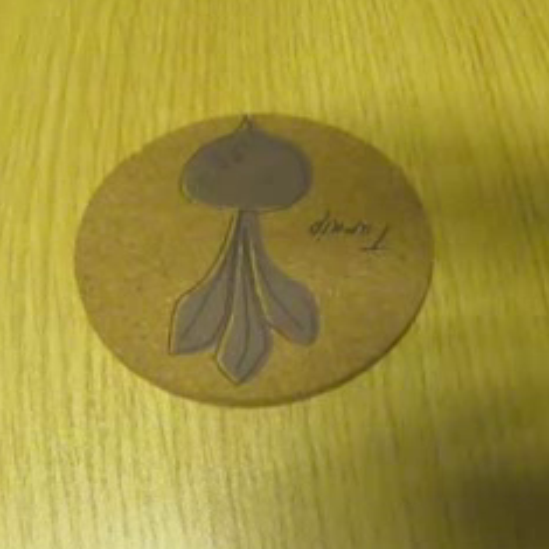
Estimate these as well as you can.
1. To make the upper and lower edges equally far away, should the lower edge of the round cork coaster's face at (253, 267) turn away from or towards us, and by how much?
Turn it away from us by 28 deg
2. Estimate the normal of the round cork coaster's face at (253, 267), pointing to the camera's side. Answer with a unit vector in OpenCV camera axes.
x=0.01, y=-0.46, z=-0.89
